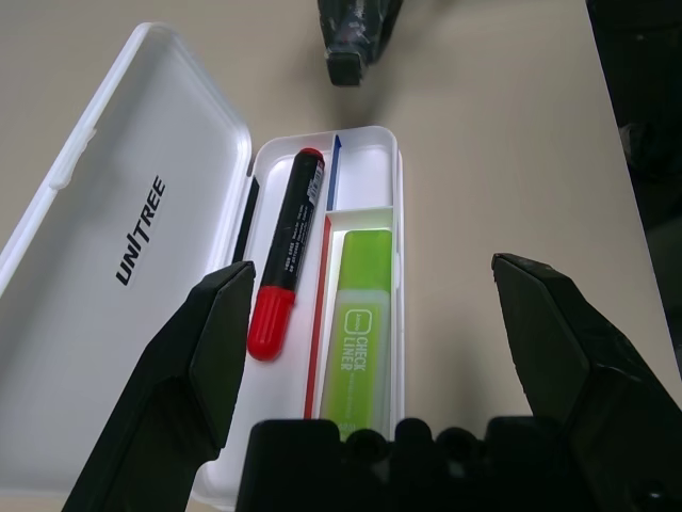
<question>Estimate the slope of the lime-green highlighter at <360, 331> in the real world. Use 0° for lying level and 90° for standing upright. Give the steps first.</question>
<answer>Ends: lower <351, 440>; upper <369, 229>
Axis, upper to lower (right, down, forward): (-0.11, 0.84, -0.53)
Up: (-0.20, -0.54, -0.82)
Result: 0°</answer>
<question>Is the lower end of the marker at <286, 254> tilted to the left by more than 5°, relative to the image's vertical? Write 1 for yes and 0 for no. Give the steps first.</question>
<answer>Ends: lower <259, 360>; upper <313, 149>
Result: 1</answer>
